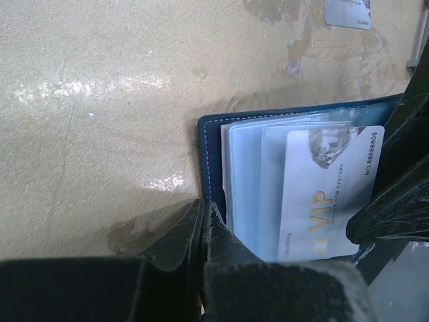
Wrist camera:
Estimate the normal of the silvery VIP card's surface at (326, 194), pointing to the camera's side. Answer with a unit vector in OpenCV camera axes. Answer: [0.07, 0.36, -0.93]
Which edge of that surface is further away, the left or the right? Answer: The right edge
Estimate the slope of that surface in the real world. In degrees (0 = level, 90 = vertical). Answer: 36°
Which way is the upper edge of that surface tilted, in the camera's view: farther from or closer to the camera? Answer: Closer
